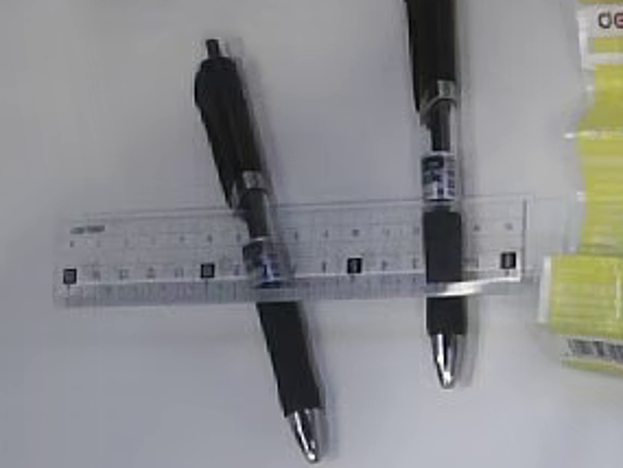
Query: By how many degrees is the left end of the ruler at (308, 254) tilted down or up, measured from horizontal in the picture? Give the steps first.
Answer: Ends: left (49, 261); right (531, 248)
Result: Down by 2°.
